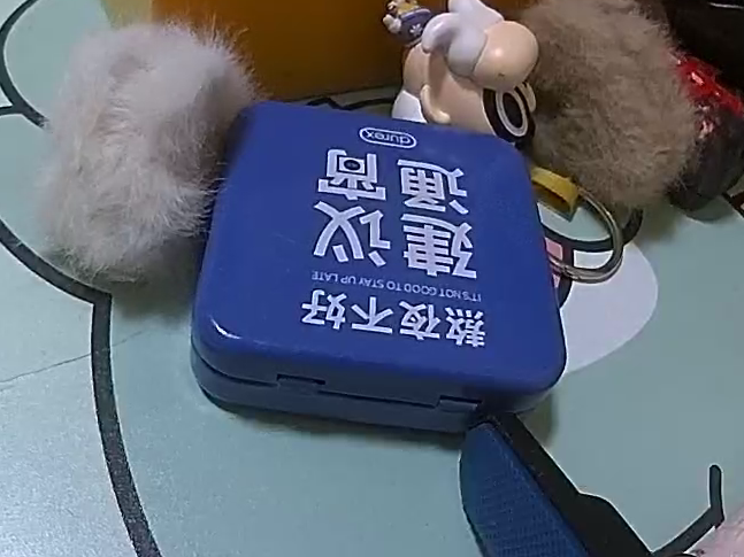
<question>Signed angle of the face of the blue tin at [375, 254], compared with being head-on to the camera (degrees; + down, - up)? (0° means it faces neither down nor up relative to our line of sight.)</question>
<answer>-39</answer>
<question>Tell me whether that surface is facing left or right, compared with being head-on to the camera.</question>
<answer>right</answer>
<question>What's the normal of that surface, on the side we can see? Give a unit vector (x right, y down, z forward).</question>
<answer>[0.23, -0.59, -0.78]</answer>
